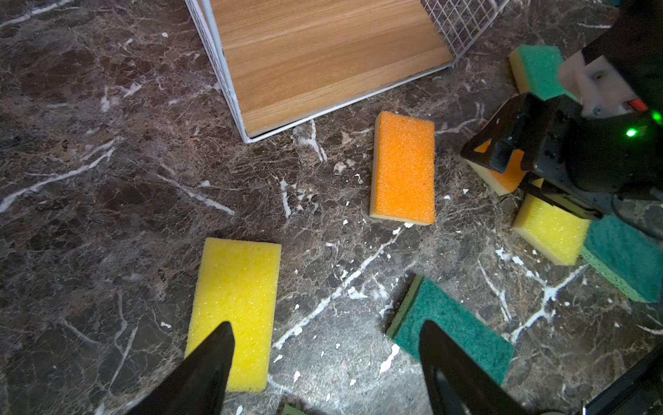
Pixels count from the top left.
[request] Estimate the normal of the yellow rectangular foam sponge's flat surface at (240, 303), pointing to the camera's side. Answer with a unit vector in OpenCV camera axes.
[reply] [0.23, -0.19, -0.95]
